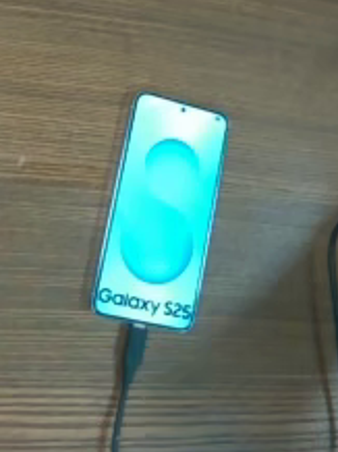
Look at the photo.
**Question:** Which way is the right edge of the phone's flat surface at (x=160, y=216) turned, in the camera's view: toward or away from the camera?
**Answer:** away from the camera

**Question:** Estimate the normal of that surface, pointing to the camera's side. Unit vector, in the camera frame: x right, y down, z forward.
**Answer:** (0.38, 0.03, -0.93)

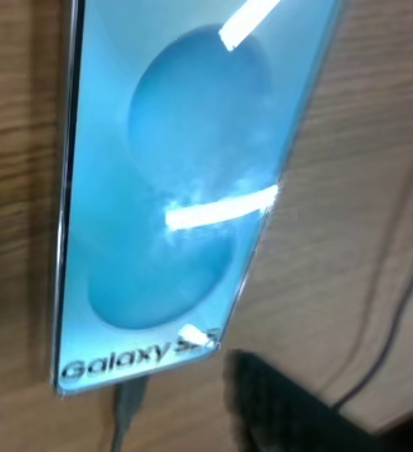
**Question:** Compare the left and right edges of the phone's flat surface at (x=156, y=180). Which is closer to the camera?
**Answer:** the left edge

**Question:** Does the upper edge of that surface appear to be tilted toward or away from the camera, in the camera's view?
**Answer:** toward the camera

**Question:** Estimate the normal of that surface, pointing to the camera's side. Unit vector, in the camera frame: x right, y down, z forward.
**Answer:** (0.54, 0.52, -0.66)

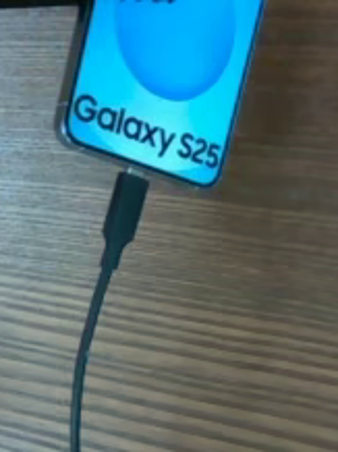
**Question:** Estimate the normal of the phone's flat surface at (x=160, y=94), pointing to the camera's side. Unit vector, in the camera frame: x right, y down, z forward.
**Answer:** (0.49, 0.02, -0.87)

